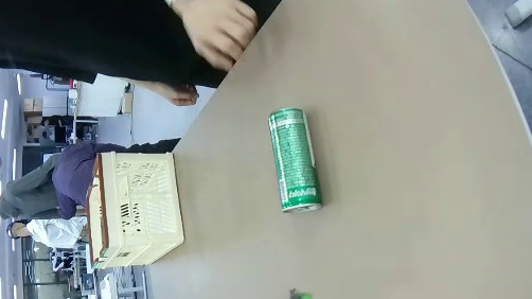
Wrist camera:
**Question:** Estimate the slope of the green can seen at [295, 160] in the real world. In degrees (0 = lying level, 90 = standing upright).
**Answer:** 1 degree

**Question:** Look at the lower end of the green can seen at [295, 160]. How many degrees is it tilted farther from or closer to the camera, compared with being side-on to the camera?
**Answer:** Closer by 13 degrees

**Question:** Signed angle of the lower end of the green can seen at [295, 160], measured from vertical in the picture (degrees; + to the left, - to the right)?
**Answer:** -10

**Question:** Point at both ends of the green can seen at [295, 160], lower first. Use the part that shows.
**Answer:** [303, 211] and [285, 108]

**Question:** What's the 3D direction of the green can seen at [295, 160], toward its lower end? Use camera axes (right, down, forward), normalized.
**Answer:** [0.15, 0.95, -0.26]

